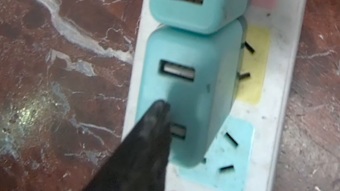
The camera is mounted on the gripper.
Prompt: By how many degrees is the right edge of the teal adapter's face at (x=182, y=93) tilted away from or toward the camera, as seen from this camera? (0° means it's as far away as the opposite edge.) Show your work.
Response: Normal (right, down, forward): x=-0.41, y=0.39, z=-0.83
Result: 24° toward the camera.

